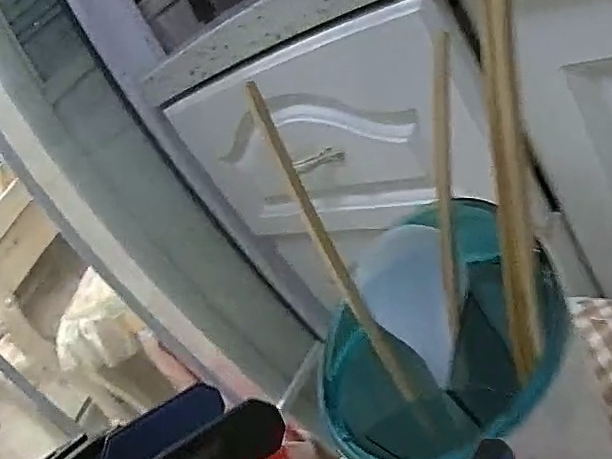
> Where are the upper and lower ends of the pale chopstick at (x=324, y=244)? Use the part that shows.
(x=248, y=81) and (x=414, y=402)
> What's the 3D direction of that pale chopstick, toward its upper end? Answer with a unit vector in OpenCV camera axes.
(-0.48, -0.88, -0.04)
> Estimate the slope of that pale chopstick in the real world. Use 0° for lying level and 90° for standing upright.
67 deg
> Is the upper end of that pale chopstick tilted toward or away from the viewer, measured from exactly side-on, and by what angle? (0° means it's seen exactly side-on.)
5 deg toward
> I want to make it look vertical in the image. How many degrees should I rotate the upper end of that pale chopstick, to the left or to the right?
turn it 27 deg right
